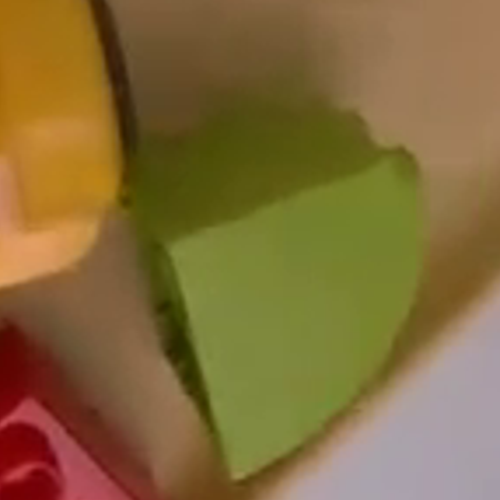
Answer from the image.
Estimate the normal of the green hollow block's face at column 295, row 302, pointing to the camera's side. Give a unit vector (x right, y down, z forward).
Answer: (0.30, 0.31, -0.90)
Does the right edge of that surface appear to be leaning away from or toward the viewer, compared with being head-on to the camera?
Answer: Away from the viewer.
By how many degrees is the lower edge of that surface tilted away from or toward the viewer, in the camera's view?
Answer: 21° away from the viewer.
